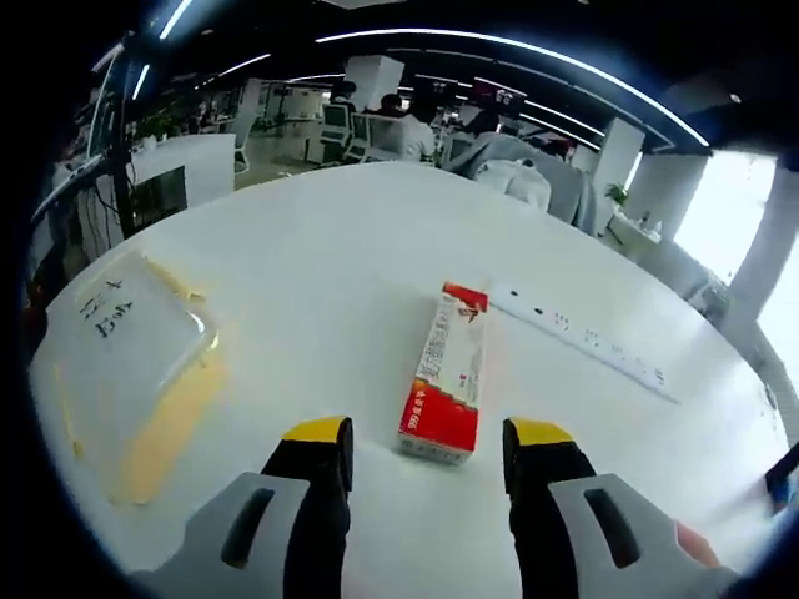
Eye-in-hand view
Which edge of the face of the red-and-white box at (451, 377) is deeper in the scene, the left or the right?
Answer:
The right edge.
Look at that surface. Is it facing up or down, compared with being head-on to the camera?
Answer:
Up.
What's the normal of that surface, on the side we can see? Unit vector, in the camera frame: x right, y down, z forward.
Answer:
x=0.19, y=-0.76, z=-0.62
